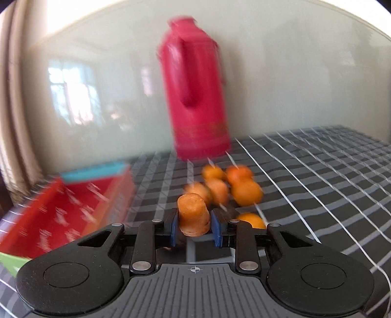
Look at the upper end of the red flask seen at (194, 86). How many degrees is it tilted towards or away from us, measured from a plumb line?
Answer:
Towards by 3 degrees
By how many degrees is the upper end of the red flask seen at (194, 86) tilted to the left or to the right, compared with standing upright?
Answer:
Right by 1 degree
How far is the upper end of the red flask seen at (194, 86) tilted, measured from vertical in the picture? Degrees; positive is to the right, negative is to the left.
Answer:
-9
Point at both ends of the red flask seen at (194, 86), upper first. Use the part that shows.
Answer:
(183, 16) and (204, 158)
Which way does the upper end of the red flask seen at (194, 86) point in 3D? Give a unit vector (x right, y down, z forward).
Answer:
x=-0.14, y=-0.90, z=-0.41
